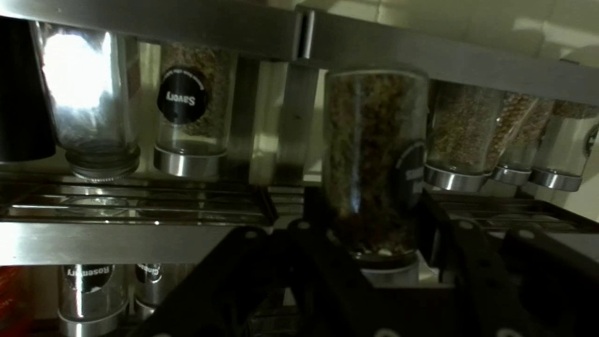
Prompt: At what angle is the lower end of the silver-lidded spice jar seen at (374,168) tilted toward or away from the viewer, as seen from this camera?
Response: away by 7°

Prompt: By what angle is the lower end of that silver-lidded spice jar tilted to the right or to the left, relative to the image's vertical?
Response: left by 2°

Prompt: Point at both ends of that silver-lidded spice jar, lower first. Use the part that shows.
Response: (370,269) and (377,66)

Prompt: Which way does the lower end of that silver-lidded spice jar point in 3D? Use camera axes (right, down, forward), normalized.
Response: (-0.01, 0.99, 0.11)

